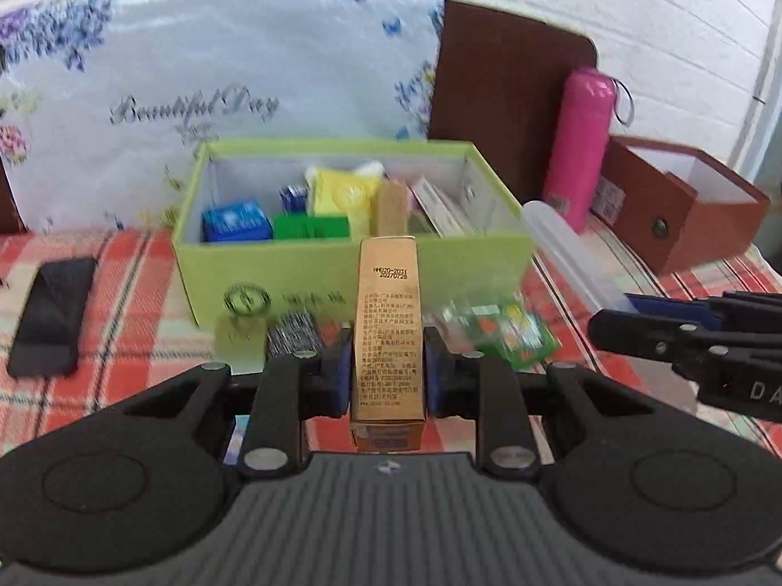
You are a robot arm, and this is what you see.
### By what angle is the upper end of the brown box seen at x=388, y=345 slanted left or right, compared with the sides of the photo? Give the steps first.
Ends: upper x=393, y=236; lower x=382, y=452
Result: Right by 3°.

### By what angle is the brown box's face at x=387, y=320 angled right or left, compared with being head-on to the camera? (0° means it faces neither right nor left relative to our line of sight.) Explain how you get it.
Normal (right, down, forward): [-0.02, -0.60, -0.80]
Result: Left by 2°.

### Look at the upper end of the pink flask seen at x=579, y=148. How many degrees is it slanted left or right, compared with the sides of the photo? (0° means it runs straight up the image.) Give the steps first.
Ends: upper x=594, y=68; lower x=559, y=227
Result: Right by 12°.

